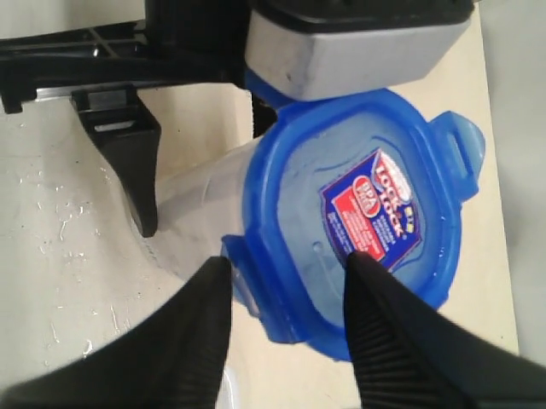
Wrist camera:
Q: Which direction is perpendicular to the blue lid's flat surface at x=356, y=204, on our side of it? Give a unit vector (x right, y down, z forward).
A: [0.47, 0.01, -0.88]
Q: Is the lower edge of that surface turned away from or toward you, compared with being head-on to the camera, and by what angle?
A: Away by 1 degree.
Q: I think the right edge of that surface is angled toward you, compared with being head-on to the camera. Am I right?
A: No.
